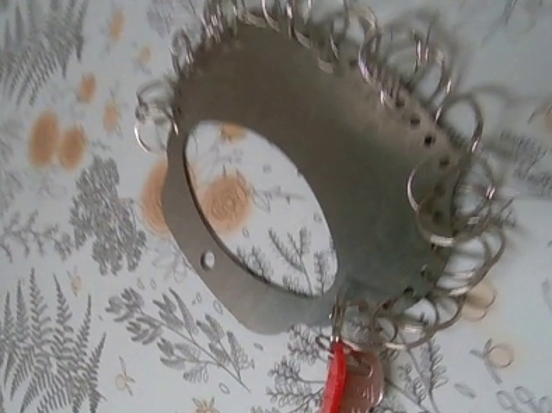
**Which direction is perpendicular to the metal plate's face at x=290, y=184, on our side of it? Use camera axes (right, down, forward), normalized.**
[-0.60, -0.16, -0.78]

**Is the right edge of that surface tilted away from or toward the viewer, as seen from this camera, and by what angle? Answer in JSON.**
{"direction": "toward", "degrees": 36}

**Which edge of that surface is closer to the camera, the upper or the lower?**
lower

